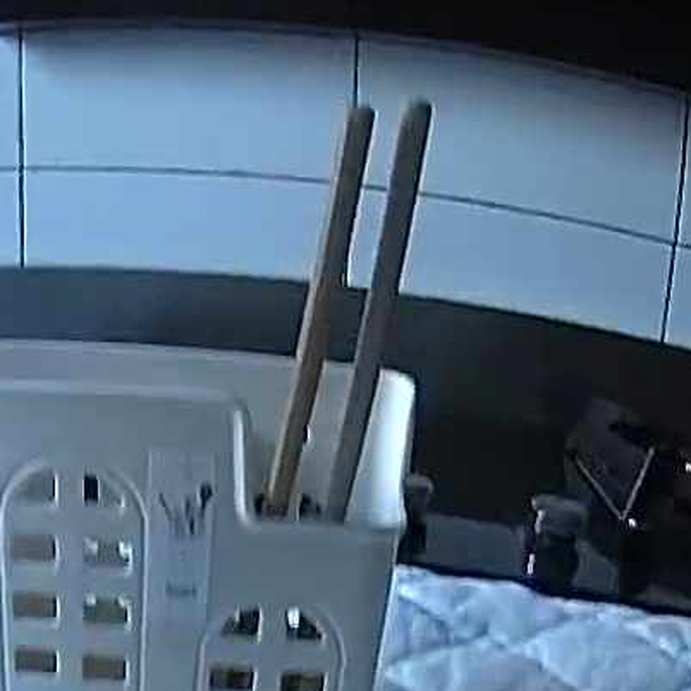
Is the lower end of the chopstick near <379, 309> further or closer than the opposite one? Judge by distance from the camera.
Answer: further
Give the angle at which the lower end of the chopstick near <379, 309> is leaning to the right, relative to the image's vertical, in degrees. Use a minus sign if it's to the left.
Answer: -12
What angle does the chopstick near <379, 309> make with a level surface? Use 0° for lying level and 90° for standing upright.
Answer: 63 degrees
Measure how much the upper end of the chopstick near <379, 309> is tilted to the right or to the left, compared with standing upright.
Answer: right by 6 degrees
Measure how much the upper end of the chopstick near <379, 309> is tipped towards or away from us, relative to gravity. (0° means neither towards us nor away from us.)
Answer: towards by 27 degrees
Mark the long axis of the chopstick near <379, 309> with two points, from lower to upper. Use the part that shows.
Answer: <332, 522> and <419, 99>
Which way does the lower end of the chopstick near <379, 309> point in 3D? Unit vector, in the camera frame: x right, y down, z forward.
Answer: (-0.17, 0.80, 0.58)
